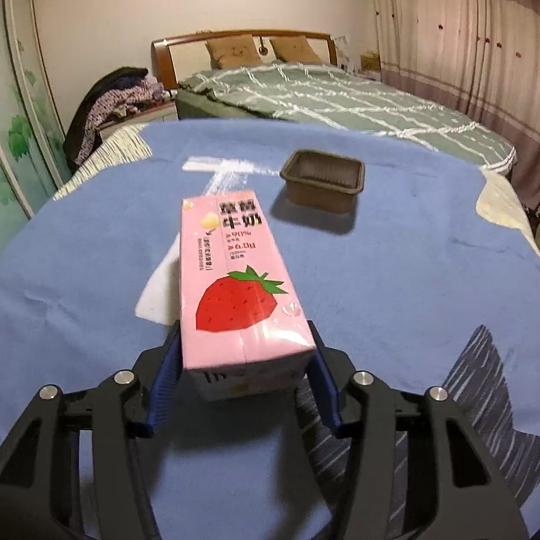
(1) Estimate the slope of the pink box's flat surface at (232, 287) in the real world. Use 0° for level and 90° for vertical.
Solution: 4 deg.
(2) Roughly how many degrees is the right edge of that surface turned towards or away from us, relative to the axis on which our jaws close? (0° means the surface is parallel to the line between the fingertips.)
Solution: 4 deg towards.
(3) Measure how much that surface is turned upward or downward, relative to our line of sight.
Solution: 40 deg up.
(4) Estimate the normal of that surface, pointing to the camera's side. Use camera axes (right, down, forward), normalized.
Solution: (0.01, -0.68, -0.73)
